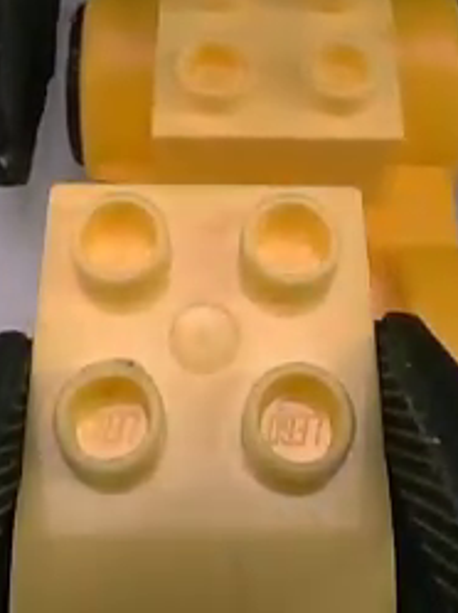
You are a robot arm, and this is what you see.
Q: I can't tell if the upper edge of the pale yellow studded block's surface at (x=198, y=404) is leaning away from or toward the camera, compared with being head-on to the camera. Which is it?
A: away
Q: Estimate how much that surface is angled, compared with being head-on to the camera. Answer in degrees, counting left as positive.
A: 3
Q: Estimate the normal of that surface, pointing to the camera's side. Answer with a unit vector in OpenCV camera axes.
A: [-0.03, -0.38, -0.92]
